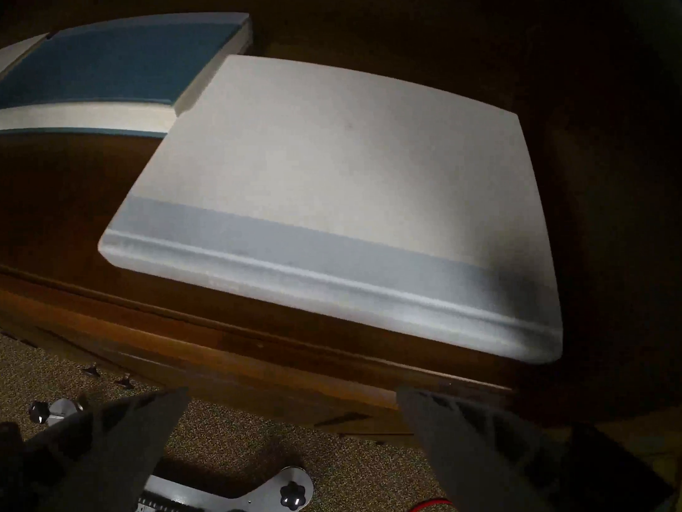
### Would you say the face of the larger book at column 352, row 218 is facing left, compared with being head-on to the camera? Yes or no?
no

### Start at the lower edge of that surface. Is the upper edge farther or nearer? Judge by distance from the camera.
farther

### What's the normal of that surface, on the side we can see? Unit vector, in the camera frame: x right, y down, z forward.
x=0.15, y=-0.52, z=-0.84

